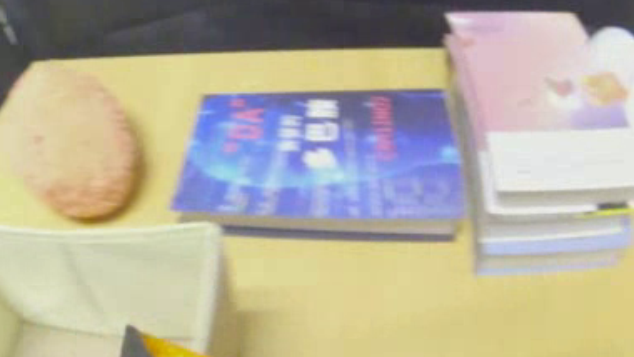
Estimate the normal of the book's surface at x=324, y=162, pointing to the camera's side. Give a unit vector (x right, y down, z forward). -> (-0.05, -0.64, -0.76)
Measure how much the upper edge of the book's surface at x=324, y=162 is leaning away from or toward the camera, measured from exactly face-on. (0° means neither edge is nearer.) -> Away from the camera by 42°.
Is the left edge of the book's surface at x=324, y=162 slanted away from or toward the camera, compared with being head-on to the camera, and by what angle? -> Away from the camera by 4°.
